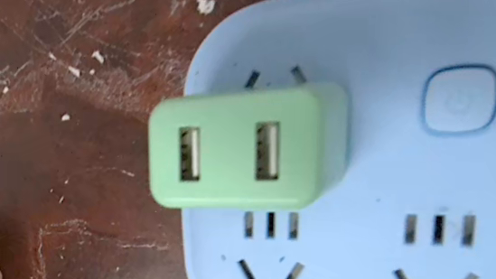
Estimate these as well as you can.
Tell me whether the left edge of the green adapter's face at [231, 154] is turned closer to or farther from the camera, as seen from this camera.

Farther

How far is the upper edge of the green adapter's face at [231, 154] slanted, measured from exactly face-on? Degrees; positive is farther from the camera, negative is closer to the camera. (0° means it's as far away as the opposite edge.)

-5

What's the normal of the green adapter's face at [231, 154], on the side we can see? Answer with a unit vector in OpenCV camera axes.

[-0.24, 0.06, -0.97]

